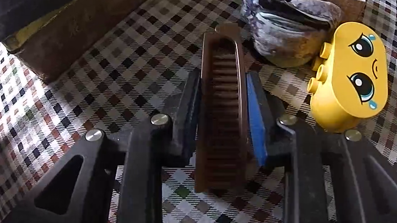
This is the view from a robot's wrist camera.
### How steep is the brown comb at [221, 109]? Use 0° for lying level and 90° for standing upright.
3°

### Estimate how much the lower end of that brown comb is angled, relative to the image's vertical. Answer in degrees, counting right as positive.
-1

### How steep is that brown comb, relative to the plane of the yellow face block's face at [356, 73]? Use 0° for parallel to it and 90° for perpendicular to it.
5°

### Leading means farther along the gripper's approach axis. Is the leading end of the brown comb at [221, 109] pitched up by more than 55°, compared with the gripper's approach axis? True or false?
False

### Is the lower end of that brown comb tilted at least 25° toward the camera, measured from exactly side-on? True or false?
False

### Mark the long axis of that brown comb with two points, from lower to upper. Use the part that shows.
[220, 193] and [222, 23]

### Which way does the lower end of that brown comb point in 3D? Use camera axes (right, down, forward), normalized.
[-0.05, 0.98, -0.21]

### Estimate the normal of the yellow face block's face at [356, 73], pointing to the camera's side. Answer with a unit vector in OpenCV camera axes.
[-0.11, -0.29, -0.95]

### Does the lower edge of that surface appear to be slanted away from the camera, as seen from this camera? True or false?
False

